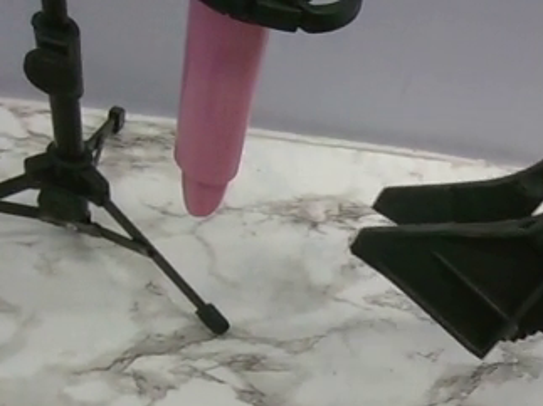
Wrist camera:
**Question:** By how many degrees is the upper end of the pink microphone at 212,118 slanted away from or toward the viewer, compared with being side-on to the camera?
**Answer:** 42° toward.

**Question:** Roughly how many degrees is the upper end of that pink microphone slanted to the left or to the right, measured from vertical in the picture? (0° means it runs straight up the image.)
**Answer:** 9° right.

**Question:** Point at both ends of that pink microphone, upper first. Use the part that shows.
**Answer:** 228,12 and 197,216

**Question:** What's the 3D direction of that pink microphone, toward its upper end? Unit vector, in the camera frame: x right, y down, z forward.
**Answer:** [0.21, -0.66, -0.72]

